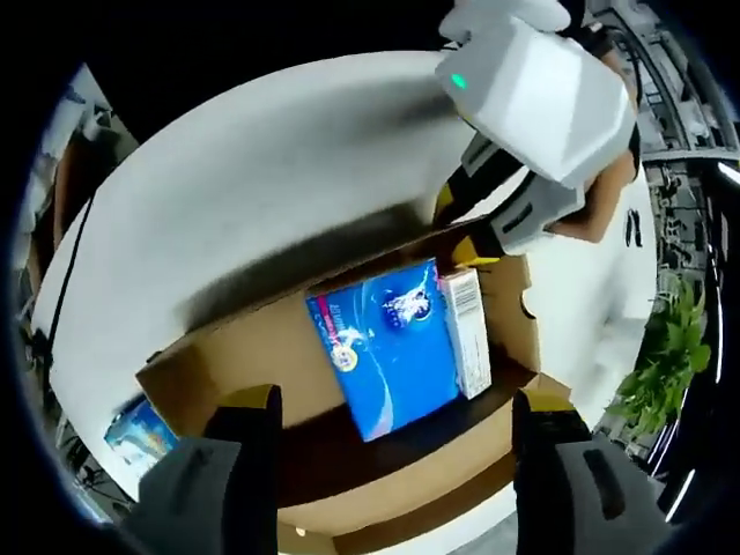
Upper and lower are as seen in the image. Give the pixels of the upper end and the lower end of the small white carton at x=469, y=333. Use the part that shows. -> x=458, y=269 and x=476, y=398
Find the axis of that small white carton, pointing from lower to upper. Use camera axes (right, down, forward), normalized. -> (-0.25, -0.96, -0.14)
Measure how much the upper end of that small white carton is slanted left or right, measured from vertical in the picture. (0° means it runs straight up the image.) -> left by 8°
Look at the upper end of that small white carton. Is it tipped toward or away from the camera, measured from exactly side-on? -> toward
